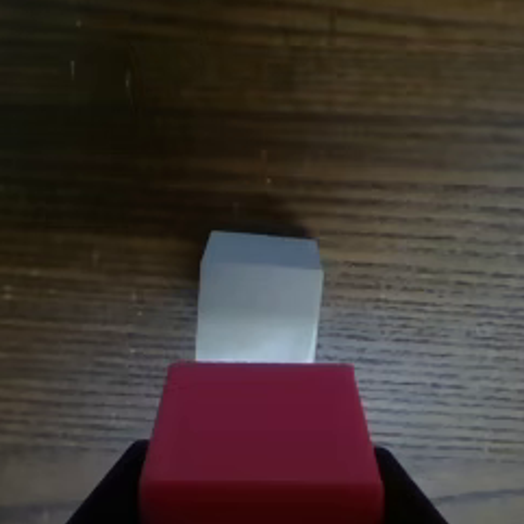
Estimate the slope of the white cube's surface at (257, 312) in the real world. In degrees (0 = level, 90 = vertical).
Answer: 8 deg
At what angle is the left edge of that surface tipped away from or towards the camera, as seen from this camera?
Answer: 0 deg
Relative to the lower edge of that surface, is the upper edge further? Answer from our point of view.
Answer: no
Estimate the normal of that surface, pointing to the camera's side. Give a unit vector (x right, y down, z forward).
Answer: (0.00, 0.13, -0.99)
